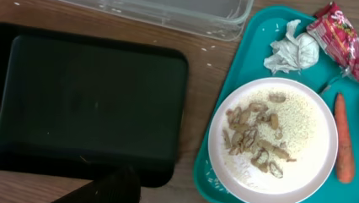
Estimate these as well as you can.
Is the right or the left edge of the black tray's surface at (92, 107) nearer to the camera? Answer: Right.
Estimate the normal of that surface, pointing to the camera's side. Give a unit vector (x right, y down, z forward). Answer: (-0.24, 0.05, -0.97)
